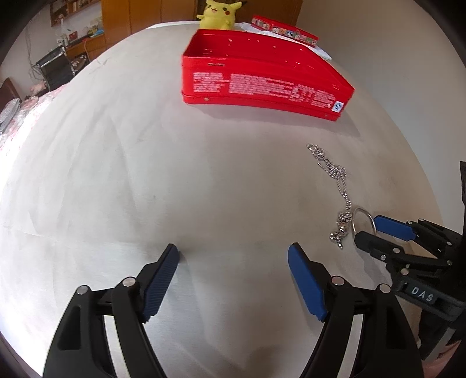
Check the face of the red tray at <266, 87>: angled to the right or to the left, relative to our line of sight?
to the right

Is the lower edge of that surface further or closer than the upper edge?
further

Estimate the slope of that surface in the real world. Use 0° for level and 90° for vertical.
89 deg

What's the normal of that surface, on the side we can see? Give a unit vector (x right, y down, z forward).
x=0.08, y=0.86, z=-0.50

